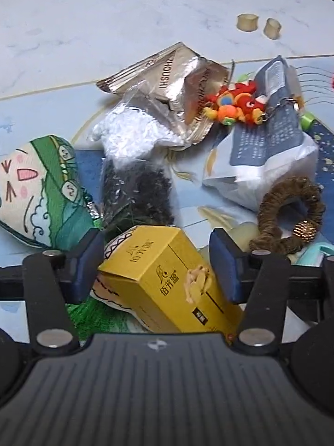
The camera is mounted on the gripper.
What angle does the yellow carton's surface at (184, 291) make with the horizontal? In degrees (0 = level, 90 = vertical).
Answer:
32 degrees
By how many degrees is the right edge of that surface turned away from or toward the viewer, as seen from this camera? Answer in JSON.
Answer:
{"direction": "away", "degrees": 35}
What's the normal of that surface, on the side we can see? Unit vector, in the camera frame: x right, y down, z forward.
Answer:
(0.53, -0.21, -0.82)
